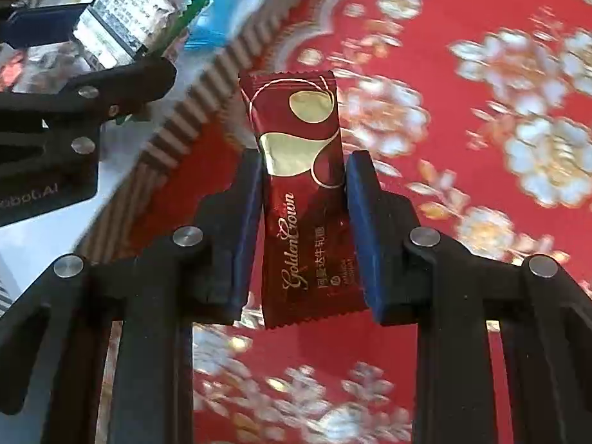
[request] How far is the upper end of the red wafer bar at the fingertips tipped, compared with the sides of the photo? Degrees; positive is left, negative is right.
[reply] 6
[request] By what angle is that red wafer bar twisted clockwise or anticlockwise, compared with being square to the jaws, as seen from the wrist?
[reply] 7° anticlockwise.
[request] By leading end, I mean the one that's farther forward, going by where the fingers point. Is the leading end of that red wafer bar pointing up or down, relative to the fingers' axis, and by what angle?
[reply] 52° up.
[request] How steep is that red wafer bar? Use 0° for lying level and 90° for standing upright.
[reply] 8°.
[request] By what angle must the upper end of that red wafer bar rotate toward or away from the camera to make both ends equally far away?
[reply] Turn it 5° toward the camera.
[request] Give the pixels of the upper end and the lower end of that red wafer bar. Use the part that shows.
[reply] <290, 70> and <316, 323>
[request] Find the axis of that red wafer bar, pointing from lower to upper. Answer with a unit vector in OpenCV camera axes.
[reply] (-0.10, -1.00, 0.02)
